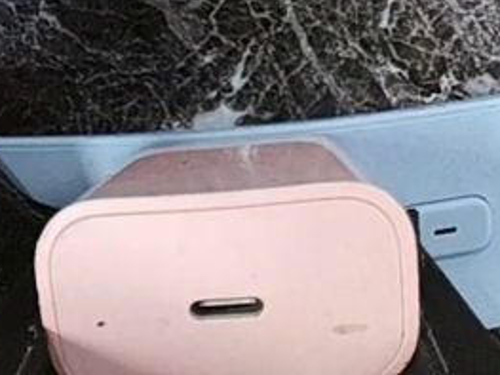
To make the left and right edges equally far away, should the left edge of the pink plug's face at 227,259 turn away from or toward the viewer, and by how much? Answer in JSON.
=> {"turn": "toward", "degrees": 3}
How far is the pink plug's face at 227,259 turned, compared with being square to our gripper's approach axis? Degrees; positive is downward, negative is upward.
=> -43
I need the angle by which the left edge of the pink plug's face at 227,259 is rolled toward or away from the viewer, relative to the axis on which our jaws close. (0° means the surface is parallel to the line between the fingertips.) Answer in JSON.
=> {"direction": "away", "degrees": 2}
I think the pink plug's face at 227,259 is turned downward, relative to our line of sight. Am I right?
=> yep
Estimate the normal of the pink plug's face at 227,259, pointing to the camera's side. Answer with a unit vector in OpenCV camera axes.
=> (-0.01, 0.10, -0.99)
